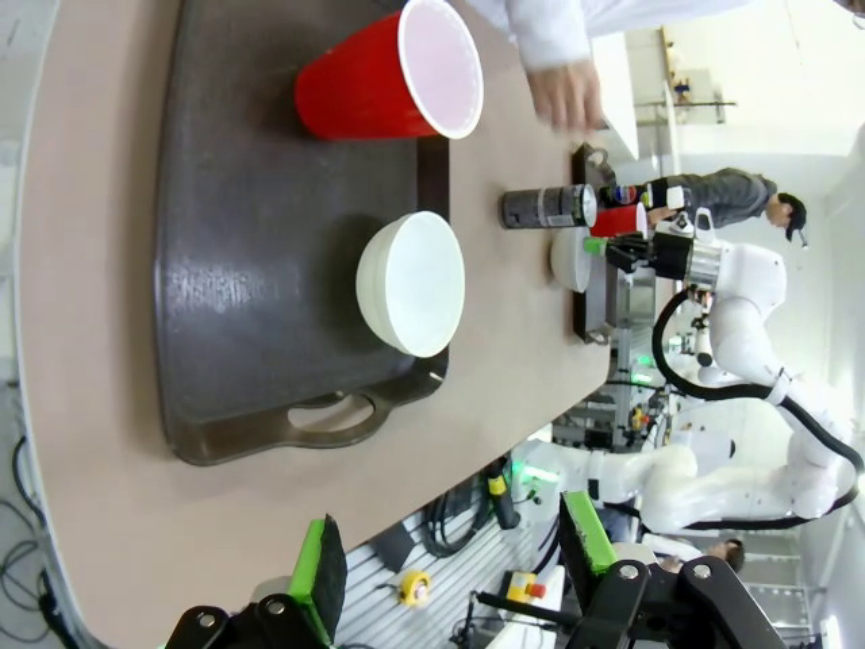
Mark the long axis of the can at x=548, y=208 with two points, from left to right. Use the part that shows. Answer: x=500, y=212 and x=596, y=205
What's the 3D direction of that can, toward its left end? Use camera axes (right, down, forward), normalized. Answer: x=-0.82, y=-0.03, z=0.57
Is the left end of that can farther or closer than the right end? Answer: farther
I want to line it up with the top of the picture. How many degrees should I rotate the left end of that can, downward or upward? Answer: turn it 5° up
